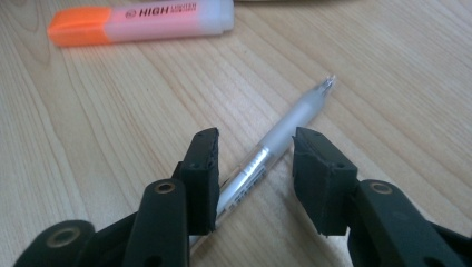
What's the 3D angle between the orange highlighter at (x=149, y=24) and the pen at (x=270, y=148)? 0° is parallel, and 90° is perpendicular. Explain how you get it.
Ends: right (x=234, y=20); left (x=46, y=30)
Axis, left to right (right, down, forward): (0.99, 0.01, -0.12)
Other ends: upper (x=333, y=76); lower (x=209, y=218)
Other axis, lower to upper: (0.66, -0.70, 0.26)
Result: 52°
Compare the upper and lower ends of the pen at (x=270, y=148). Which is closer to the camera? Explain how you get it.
Ends: upper (x=333, y=76); lower (x=209, y=218)
Axis, lower to upper (right, down, forward): (0.66, -0.70, 0.26)
Result: The lower end
